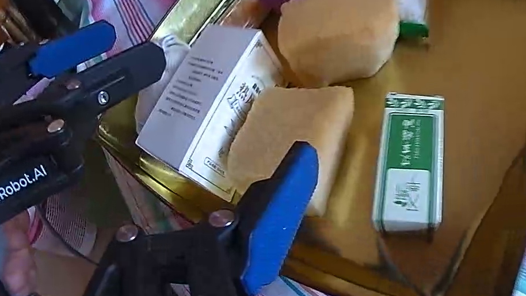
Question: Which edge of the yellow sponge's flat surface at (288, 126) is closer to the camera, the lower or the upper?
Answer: Lower

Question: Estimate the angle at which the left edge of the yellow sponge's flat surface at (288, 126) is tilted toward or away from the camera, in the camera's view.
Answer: Away by 22 deg

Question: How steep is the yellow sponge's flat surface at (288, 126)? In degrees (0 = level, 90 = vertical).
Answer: 5 deg

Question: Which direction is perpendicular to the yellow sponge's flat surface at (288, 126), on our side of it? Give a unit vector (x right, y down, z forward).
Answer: (-0.39, -0.44, -0.81)

